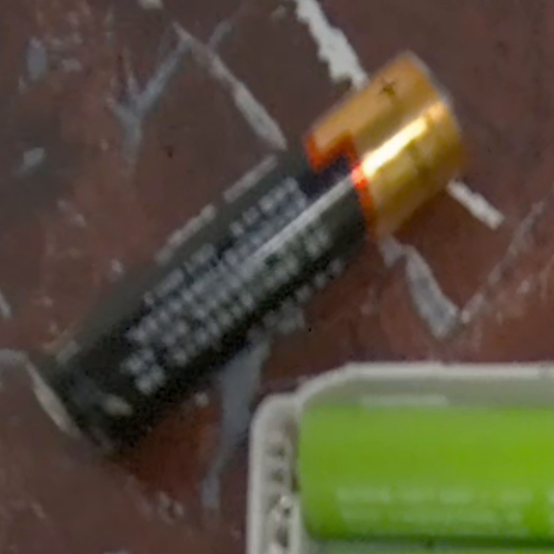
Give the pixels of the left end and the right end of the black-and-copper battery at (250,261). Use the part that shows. (60,423) and (445,96)
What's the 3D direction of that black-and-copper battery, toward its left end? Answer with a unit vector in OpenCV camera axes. (-0.79, 0.60, -0.11)
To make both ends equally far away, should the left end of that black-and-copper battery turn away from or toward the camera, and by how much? turn it 6 degrees away from the camera
